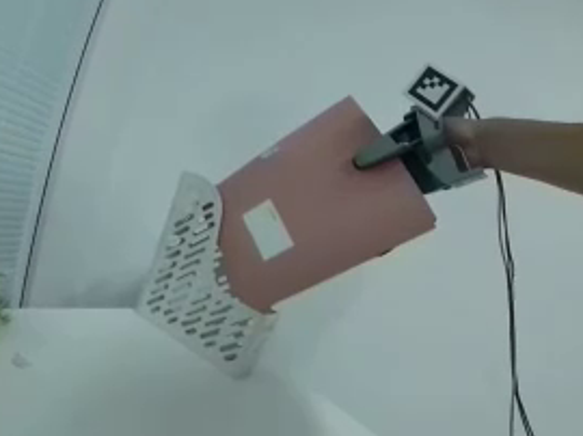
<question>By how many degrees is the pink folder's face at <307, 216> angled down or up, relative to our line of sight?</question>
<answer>13° up.</answer>
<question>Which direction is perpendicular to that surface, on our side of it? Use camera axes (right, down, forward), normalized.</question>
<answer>x=-0.22, y=-0.21, z=-0.95</answer>
